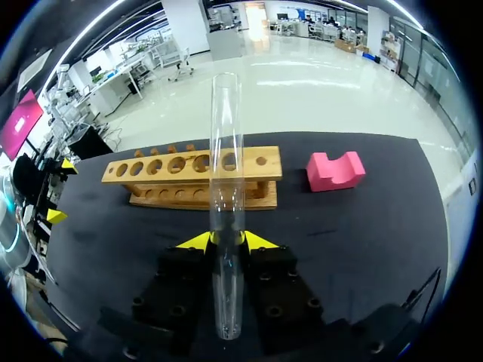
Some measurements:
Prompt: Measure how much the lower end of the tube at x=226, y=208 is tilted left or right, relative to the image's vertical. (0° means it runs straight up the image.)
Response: Right by 1 degree.

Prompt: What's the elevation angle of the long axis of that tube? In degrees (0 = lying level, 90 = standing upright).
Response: 25 degrees.

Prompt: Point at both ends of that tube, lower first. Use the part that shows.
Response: x=230, y=339 and x=225, y=73

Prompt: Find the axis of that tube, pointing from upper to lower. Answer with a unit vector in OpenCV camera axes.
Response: (0.02, 1.00, -0.09)

